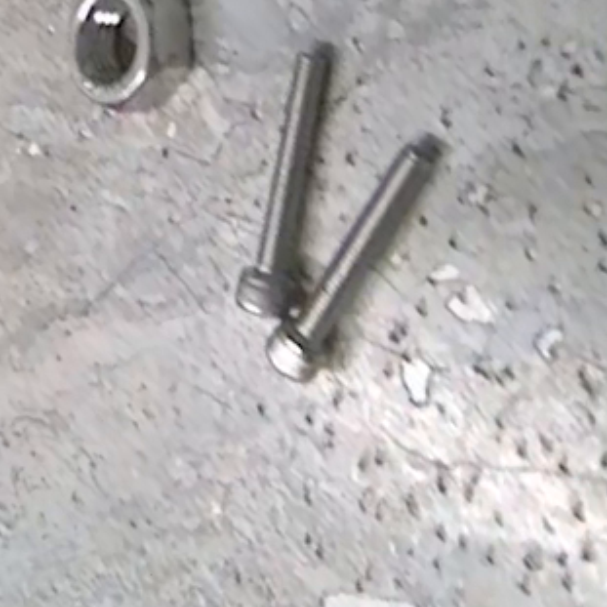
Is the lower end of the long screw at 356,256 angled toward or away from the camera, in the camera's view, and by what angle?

Away by 20°.

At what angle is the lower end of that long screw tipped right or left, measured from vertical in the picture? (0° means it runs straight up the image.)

Left by 32°.

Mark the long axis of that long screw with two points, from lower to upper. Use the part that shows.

282,375 and 430,137

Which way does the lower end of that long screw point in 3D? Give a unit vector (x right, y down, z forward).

x=-0.51, y=0.77, z=0.39

